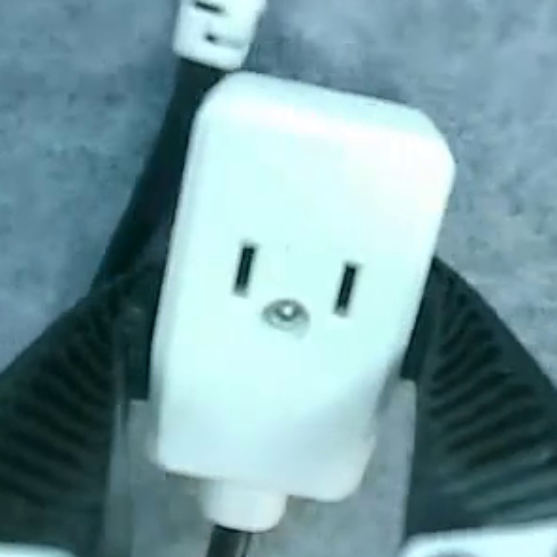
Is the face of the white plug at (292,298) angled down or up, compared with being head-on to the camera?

down

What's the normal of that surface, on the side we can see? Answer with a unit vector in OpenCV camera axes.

x=-0.02, y=0.40, z=-0.91

